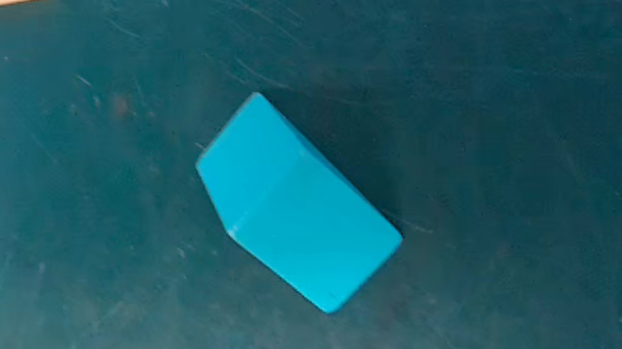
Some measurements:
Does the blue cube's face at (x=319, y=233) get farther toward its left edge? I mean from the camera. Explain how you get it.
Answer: Normal (right, down, forward): [0.33, 0.41, -0.85]
Result: No
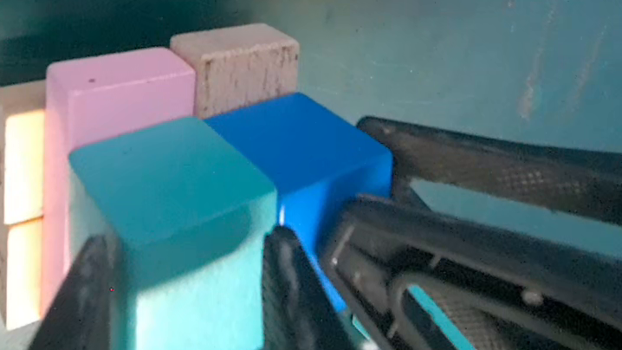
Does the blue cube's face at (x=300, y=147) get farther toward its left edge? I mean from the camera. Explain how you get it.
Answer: Normal (right, down, forward): [0.23, -0.77, -0.60]
Result: No
